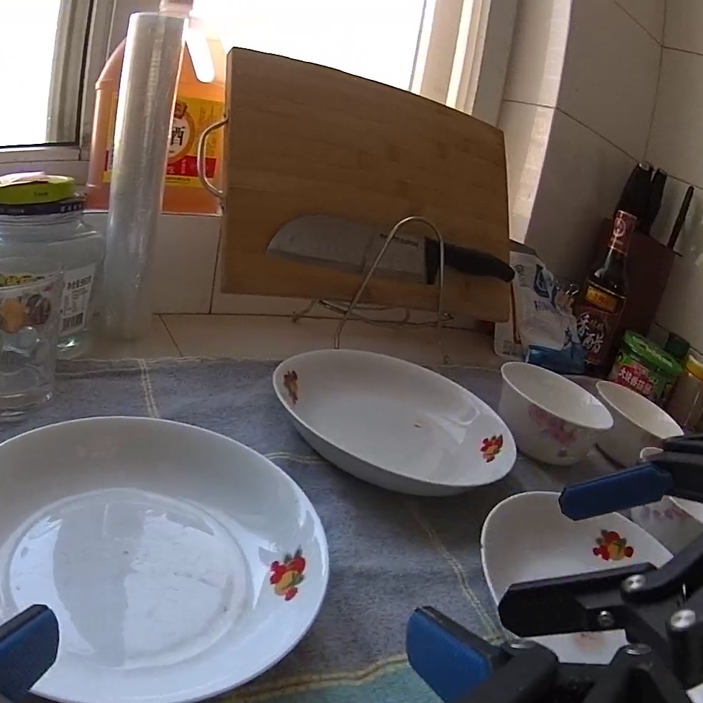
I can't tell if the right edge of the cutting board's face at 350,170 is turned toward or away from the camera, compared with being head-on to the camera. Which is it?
away from the camera
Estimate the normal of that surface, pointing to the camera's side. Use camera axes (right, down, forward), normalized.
(0.53, 0.03, -0.85)
